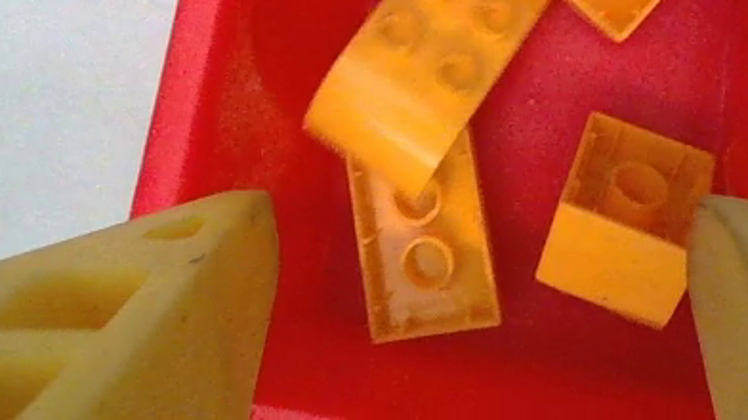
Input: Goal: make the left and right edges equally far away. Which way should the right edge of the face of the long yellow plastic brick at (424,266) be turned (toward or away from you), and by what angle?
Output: turn it 7 degrees away from me
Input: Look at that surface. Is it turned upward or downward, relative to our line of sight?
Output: down
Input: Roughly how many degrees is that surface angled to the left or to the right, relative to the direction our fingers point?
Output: 4 degrees left
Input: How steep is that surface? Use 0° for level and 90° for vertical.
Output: 6 degrees
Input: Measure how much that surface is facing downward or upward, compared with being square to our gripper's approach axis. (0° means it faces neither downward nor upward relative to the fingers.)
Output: 39 degrees up
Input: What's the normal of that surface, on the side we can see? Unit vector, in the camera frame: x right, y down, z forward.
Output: x=-0.18, y=0.10, z=-0.98
